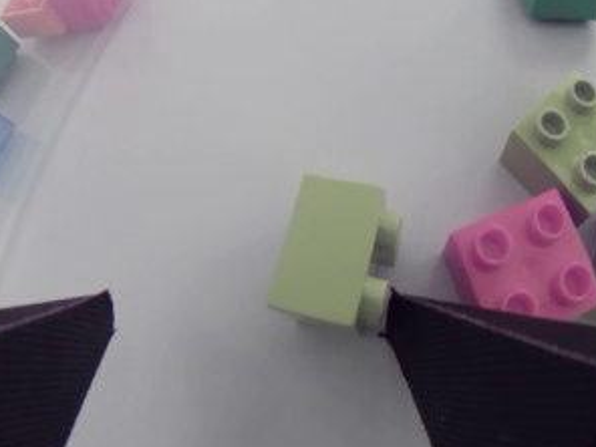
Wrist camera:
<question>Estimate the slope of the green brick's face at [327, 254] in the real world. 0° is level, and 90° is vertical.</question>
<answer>3°.</answer>
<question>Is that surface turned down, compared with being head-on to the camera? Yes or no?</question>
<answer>No.</answer>
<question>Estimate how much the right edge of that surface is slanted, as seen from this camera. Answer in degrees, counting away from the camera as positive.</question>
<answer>-5</answer>
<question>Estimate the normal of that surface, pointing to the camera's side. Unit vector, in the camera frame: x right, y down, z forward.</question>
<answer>x=-0.15, y=-0.28, z=-0.95</answer>
